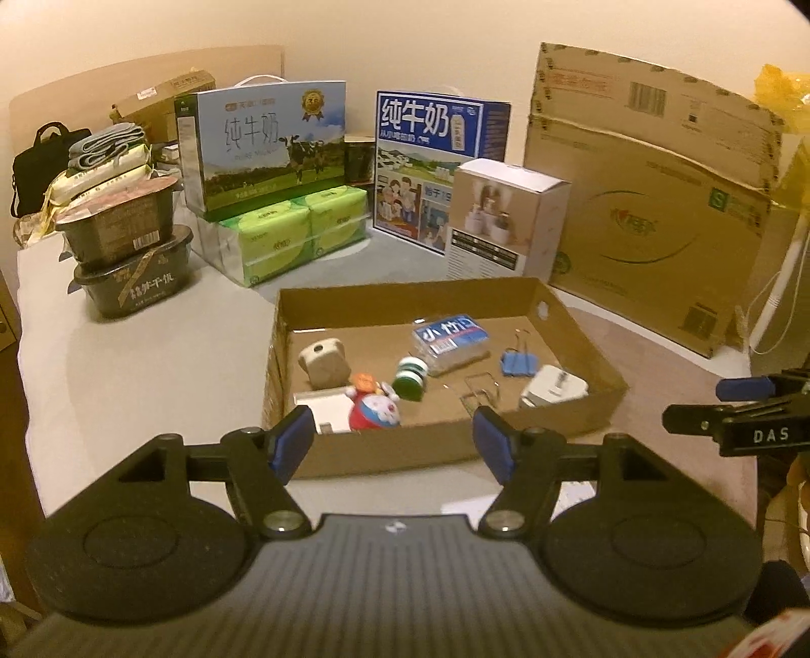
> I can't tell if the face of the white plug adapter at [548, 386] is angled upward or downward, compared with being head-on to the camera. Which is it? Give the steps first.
Normal (right, down, forward): (-0.02, -0.83, -0.56)
Result: upward
